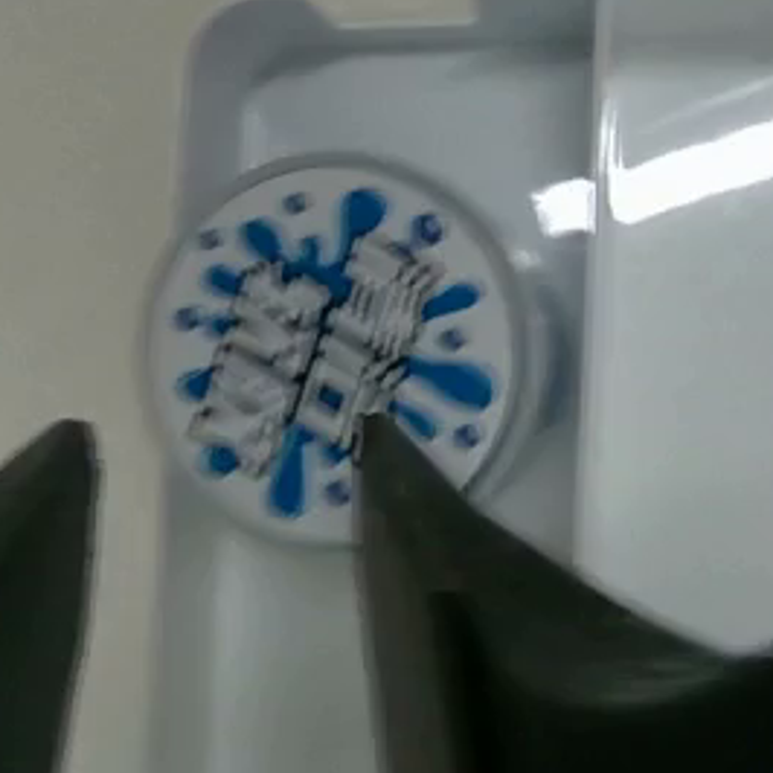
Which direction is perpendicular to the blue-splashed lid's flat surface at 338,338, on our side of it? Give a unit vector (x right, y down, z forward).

[-0.21, 0.03, -0.98]

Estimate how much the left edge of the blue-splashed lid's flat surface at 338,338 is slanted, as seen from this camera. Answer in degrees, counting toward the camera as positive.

-14

